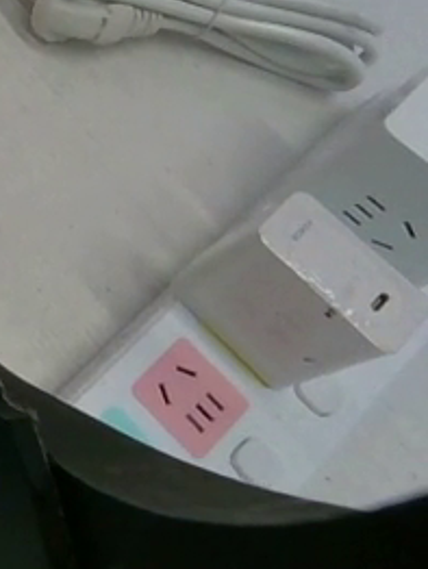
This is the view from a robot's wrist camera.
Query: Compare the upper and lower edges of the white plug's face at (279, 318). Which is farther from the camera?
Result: lower
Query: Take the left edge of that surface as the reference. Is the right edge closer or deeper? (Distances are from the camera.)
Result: closer
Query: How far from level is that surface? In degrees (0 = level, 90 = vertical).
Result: 89°
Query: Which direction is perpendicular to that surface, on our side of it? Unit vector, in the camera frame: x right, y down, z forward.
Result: x=-0.53, y=0.59, z=-0.61
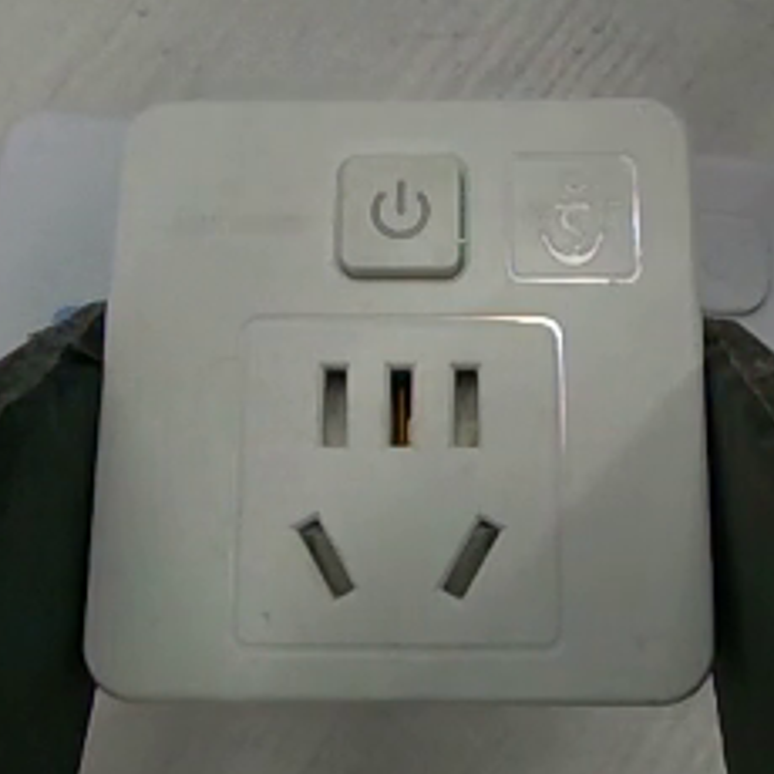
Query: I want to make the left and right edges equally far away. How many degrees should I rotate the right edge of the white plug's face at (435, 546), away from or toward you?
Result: turn it away from me by 2°
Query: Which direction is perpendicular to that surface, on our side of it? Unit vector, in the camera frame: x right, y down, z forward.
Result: x=-0.08, y=-0.12, z=-0.99
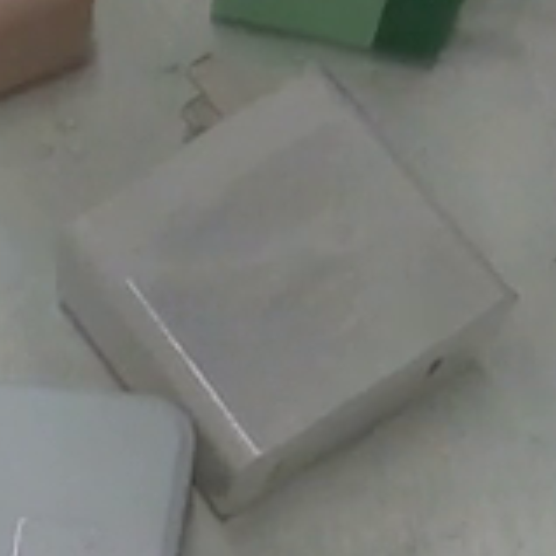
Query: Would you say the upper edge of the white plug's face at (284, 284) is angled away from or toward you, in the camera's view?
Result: away
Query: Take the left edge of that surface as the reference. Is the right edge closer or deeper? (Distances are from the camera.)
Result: deeper
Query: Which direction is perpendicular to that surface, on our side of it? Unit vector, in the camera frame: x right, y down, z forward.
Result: x=0.12, y=-0.45, z=-0.89
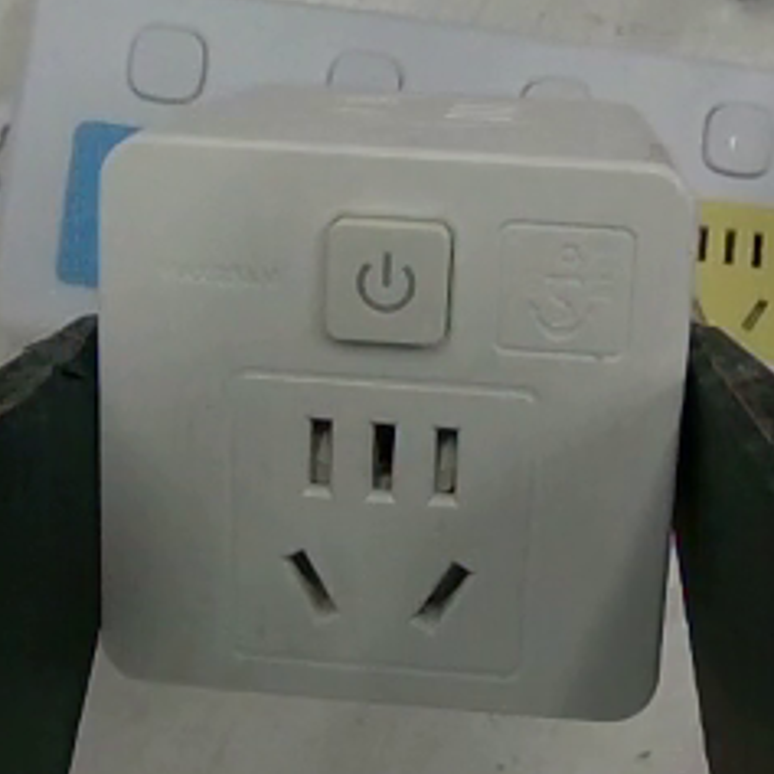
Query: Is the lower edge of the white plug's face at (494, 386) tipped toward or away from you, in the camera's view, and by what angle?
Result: away by 14°
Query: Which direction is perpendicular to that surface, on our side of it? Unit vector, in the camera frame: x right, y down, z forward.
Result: x=-0.12, y=0.23, z=-0.96
